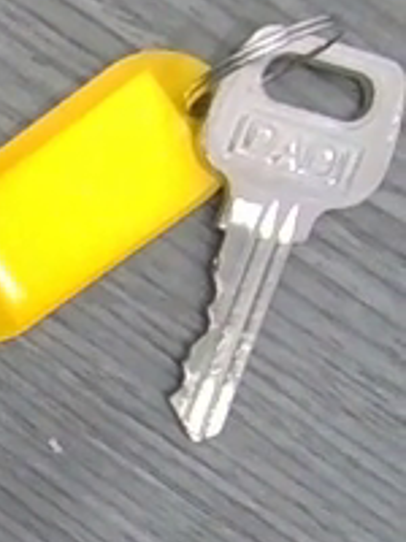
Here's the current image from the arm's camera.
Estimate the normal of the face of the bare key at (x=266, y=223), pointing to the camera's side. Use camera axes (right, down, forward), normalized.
[0.49, 0.00, -0.87]
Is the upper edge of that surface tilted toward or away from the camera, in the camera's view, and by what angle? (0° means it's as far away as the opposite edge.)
away from the camera by 2°
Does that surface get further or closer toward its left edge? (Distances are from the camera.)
closer
